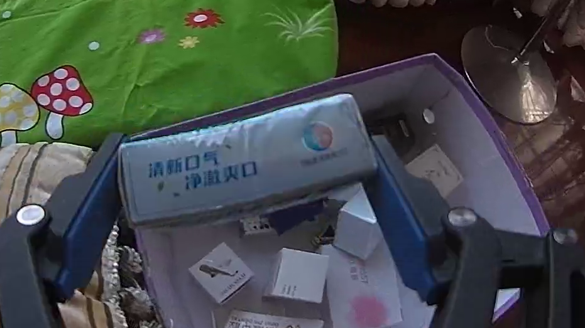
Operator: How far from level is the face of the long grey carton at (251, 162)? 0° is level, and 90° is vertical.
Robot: 18°.
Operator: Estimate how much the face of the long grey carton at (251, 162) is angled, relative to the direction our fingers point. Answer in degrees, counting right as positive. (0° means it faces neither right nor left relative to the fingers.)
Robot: 1
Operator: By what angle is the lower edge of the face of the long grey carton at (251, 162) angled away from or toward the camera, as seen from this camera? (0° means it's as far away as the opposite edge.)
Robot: 6° toward.
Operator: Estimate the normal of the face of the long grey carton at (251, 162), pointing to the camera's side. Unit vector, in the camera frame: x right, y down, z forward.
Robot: (0.12, -0.10, -0.99)
